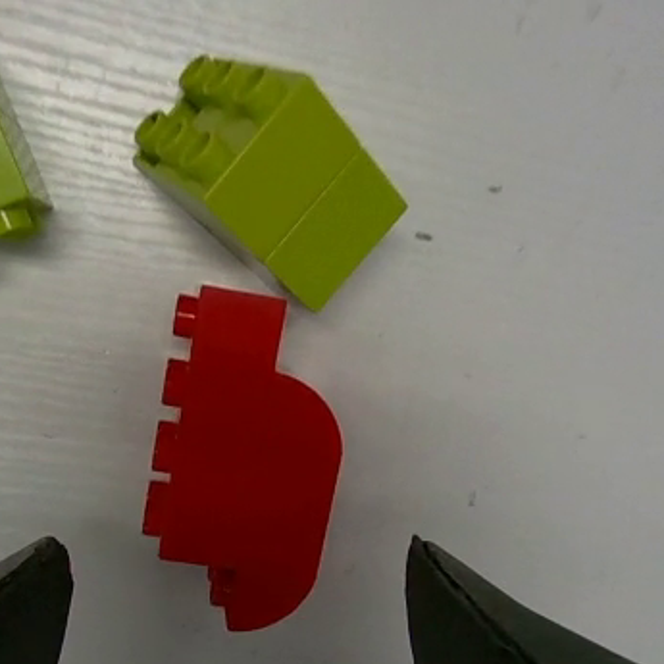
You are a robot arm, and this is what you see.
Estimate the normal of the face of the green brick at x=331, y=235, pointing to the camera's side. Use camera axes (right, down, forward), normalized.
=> [0.50, 0.37, -0.79]
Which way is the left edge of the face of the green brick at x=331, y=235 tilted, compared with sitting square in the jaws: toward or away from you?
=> Toward me.
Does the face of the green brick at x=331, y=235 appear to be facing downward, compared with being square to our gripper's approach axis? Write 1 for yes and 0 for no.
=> 0
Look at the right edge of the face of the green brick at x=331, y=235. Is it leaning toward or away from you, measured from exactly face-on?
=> Away from me.
